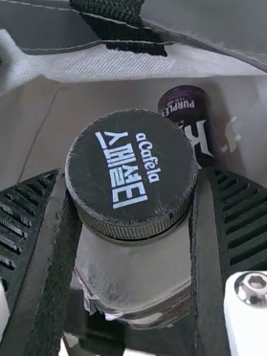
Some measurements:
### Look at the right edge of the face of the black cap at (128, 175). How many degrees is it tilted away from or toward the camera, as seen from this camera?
toward the camera by 6 deg

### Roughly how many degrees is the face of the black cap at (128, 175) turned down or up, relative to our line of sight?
up by 28 deg

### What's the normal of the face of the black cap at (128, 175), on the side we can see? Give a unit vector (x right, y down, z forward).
[-0.09, -0.45, -0.89]

